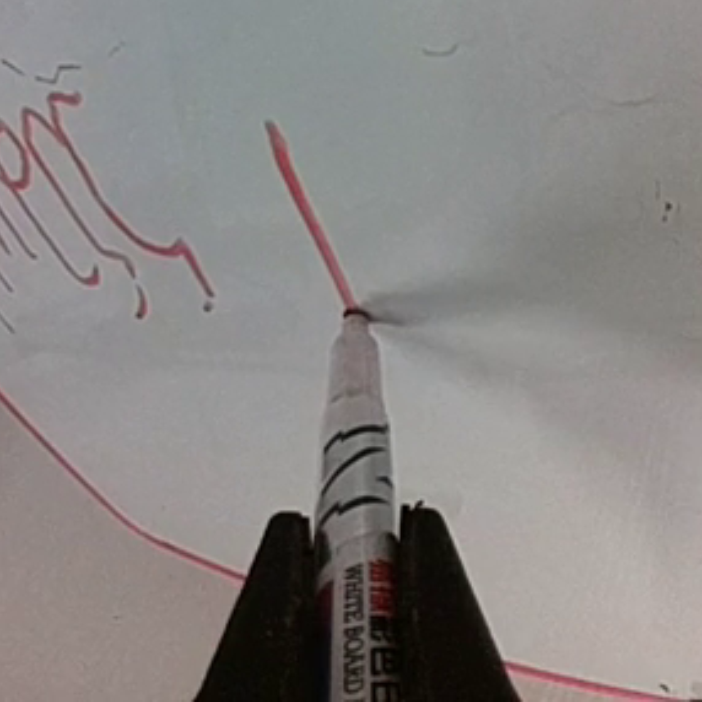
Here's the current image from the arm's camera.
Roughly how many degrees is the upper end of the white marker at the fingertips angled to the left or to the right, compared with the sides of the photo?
Left by 1 degree
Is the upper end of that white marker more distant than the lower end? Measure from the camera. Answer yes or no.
Yes
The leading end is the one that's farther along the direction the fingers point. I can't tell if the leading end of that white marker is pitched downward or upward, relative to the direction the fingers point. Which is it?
Down
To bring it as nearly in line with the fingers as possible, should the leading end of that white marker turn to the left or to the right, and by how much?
Turn it right by 1 degree
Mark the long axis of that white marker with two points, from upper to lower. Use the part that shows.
<353, 310> and <357, 701>
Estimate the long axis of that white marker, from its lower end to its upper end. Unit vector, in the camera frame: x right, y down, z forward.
[0.00, -0.46, 0.89]
